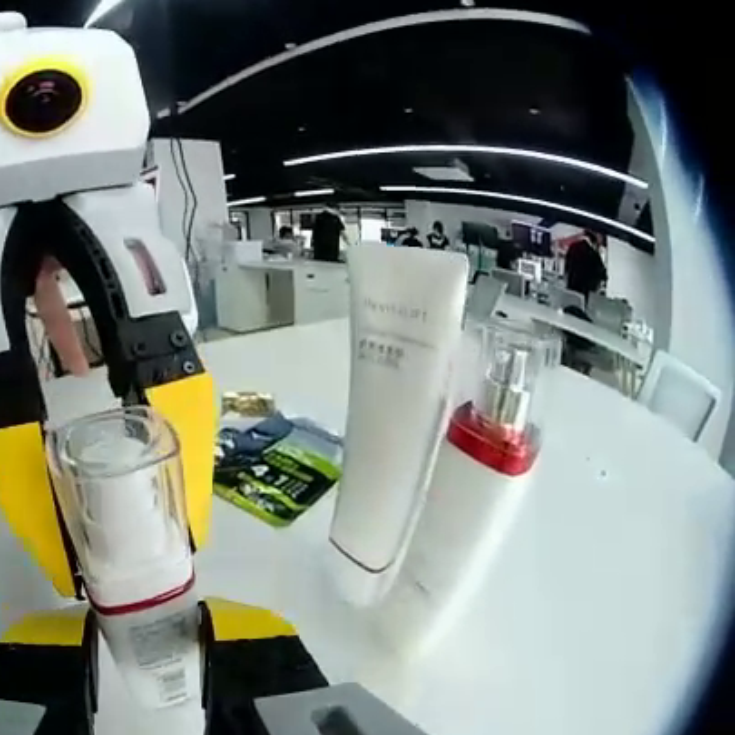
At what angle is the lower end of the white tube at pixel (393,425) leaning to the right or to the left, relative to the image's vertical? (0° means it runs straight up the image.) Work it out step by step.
Ends: lower (345,600); upper (407,245)
Result: 10 degrees to the left.
